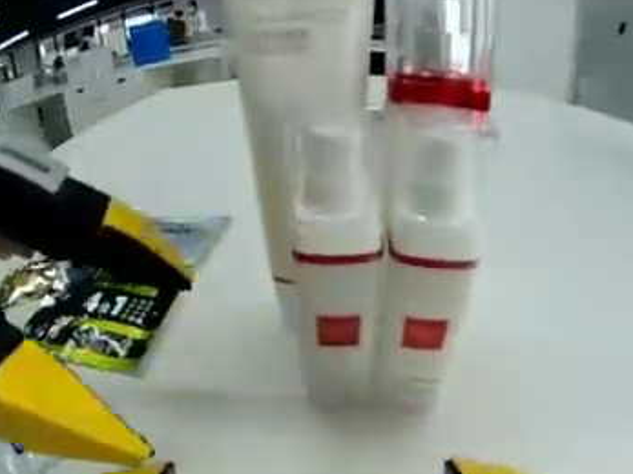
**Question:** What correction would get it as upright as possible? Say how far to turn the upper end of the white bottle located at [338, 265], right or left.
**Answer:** 0 deg.

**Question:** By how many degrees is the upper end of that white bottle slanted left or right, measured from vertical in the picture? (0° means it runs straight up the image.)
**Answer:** 0 deg.

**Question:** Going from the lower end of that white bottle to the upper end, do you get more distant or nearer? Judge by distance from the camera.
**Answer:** Nearer.

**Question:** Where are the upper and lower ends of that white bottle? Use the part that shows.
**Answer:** [336, 126] and [337, 405]

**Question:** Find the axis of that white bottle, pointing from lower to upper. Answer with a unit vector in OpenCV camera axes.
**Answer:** x=-0.03, y=-0.90, z=-0.43

